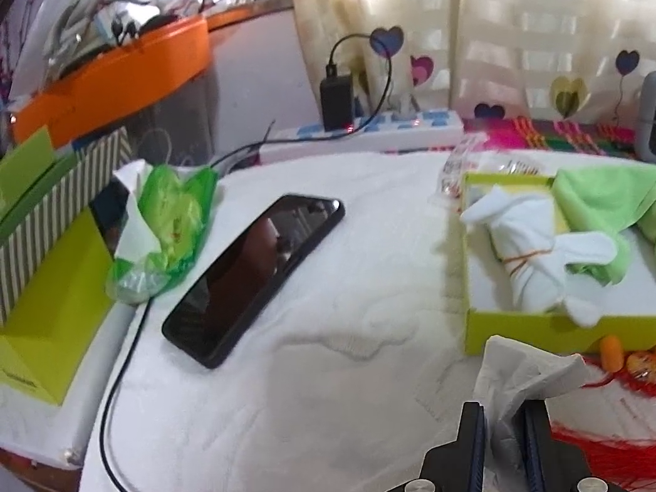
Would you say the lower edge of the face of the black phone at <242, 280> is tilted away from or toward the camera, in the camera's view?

Toward the camera

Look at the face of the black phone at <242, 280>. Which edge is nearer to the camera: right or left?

The right edge

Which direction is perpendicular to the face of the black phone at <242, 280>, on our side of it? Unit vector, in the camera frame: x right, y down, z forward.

(-0.27, -0.75, -0.60)

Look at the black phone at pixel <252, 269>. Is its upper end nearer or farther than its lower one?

Farther

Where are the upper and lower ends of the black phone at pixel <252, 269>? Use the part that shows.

<333, 191> and <181, 354>

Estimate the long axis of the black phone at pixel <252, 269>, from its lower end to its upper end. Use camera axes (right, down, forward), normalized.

(0.60, -0.62, 0.51)

